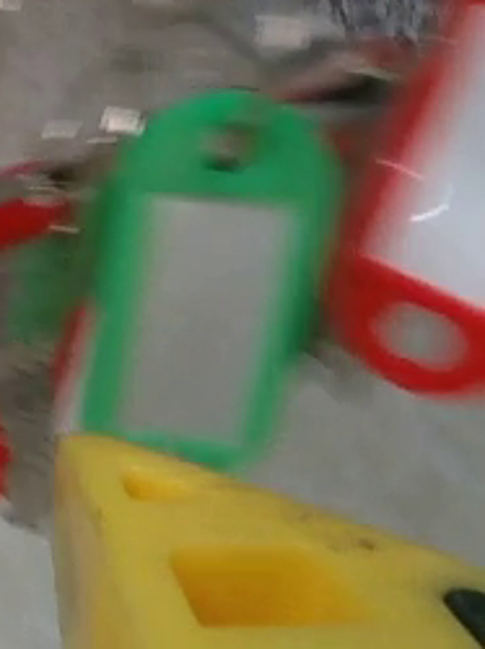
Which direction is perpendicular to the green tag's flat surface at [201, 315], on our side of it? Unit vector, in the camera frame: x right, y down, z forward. x=0.28, y=0.40, z=-0.87
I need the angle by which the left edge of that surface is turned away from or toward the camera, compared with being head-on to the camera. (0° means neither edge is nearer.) Toward the camera by 15 degrees.
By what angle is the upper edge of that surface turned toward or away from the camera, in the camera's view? Toward the camera by 24 degrees.
